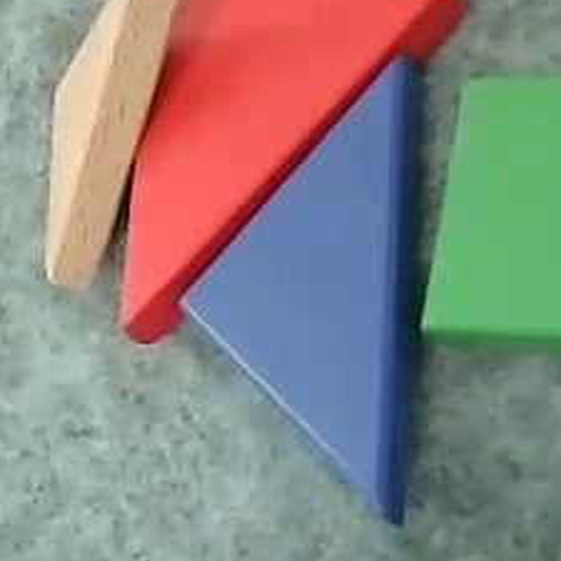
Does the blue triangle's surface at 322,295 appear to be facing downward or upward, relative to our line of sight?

Upward

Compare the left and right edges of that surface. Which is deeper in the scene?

The left edge

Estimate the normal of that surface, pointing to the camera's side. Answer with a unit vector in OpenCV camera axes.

[-0.41, -0.37, -0.84]

